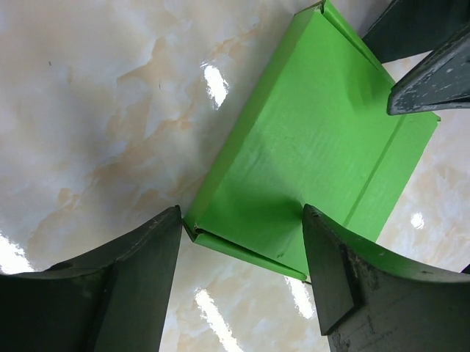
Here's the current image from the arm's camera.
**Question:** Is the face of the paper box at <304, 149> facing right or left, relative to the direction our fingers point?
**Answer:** Right

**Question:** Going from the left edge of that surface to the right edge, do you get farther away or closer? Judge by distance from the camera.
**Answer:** Farther away

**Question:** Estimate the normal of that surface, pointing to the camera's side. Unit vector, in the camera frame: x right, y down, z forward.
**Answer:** (0.34, 0.17, -0.92)

